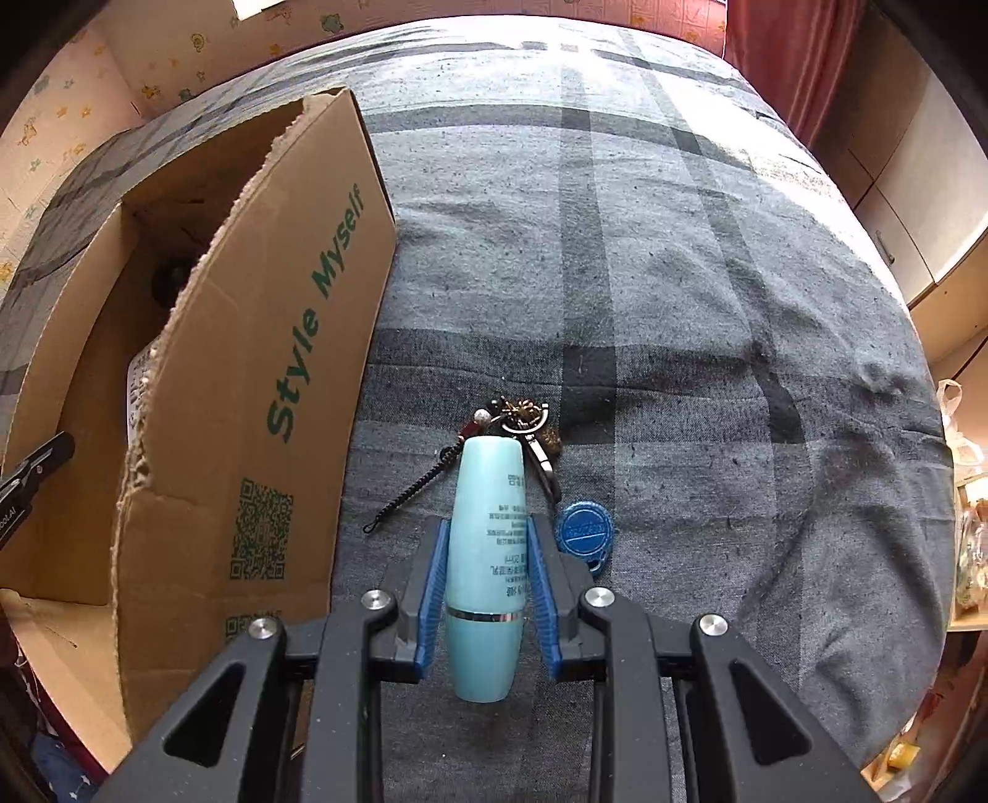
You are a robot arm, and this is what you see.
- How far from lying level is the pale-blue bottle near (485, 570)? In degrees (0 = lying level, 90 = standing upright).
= 0 degrees
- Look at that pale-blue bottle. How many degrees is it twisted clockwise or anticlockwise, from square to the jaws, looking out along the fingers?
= Clockwise by 5 degrees
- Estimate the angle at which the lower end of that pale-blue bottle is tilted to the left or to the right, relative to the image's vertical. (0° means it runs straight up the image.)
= Left by 4 degrees
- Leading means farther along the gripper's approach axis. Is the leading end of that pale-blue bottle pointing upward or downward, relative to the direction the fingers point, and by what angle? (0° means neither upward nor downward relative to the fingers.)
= Up by 57 degrees
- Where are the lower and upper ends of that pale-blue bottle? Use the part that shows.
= (474, 703) and (495, 436)
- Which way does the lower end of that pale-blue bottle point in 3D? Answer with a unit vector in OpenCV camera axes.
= x=-0.07, y=0.92, z=-0.39
